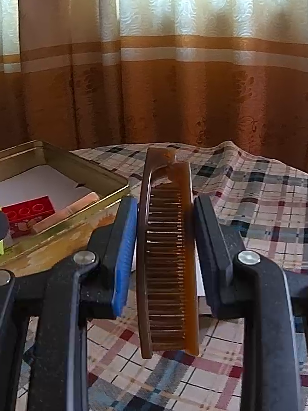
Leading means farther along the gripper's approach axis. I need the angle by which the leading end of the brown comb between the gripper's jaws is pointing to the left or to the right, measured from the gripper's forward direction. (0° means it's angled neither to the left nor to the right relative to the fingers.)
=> To the left by 1°.
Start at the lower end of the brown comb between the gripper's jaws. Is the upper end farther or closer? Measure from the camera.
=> Farther.
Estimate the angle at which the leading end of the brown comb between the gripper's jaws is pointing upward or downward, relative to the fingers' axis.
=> Upward by 35°.
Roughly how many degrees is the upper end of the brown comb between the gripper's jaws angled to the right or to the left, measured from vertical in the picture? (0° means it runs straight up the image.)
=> To the left by 1°.
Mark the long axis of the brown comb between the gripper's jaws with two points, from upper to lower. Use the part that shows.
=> column 164, row 149 and column 168, row 358
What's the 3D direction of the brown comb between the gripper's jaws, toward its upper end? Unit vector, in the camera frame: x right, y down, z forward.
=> [0.01, -0.90, 0.43]
